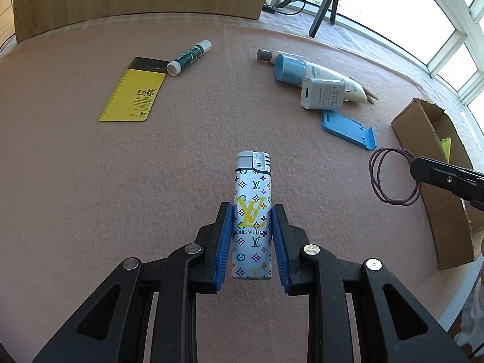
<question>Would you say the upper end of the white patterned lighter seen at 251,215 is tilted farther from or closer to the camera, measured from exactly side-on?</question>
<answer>Farther from the camera.</answer>
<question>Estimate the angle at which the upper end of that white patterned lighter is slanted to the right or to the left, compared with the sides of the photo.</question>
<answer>To the right by 1°.</answer>
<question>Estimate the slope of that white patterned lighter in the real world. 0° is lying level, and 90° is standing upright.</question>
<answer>0°.</answer>
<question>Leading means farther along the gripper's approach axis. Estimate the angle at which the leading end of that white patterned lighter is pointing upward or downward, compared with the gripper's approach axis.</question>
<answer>Upward by 44°.</answer>
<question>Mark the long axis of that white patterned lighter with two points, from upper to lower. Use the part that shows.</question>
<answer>253,151 and 250,279</answer>
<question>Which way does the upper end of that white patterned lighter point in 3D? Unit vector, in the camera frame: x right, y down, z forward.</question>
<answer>[0.04, -0.92, 0.40]</answer>
